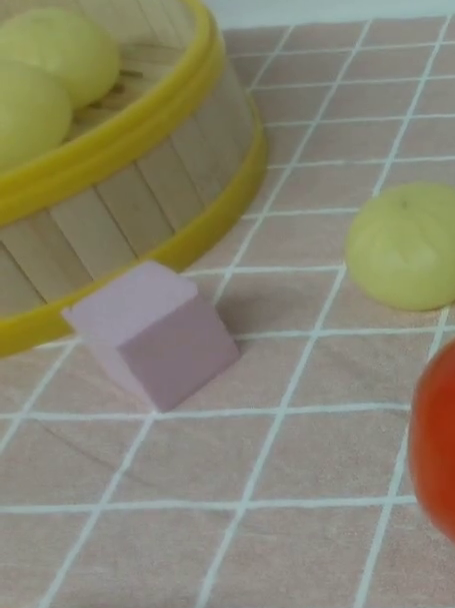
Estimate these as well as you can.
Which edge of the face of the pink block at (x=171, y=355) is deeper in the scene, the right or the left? the right edge
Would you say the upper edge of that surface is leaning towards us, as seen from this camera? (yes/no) yes
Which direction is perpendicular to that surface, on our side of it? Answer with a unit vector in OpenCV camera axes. x=0.55, y=0.35, z=-0.76
